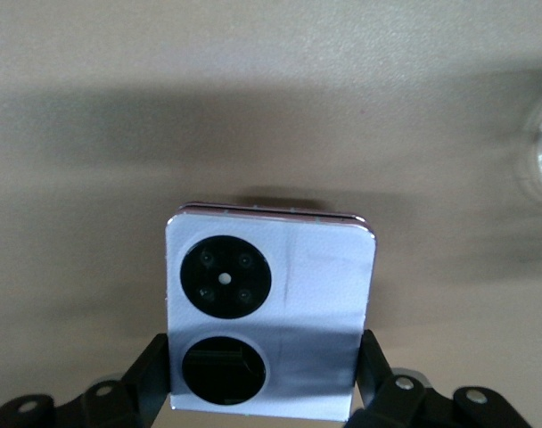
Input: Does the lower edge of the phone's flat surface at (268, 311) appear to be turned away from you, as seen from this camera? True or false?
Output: True.
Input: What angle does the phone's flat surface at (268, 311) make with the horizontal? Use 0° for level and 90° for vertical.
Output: 6 degrees.
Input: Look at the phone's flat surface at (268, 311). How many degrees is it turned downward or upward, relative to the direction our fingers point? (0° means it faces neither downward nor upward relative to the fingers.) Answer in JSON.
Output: {"direction": "down", "degrees": 8}
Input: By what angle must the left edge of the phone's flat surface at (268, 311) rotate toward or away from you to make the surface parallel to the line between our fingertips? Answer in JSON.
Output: {"turn": "away", "degrees": 1}
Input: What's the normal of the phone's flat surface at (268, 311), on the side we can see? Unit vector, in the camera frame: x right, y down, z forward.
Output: [-0.01, 0.25, -0.97]
